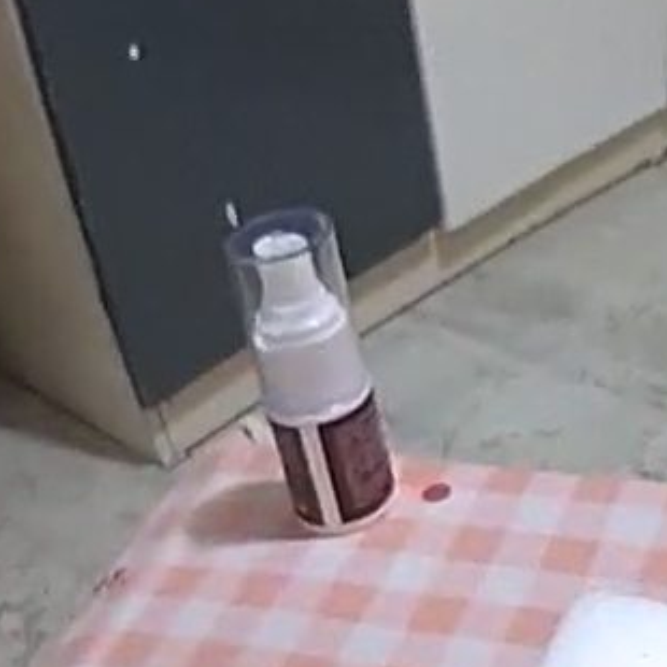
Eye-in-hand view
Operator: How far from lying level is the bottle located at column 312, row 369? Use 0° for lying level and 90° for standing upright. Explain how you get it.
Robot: Ends: upper column 275, row 211; lower column 353, row 527
Axis, lower to upper (right, down, forward): [-0.22, -0.92, -0.33]
Up: [-0.21, -0.84, -0.49]
Result: 80°
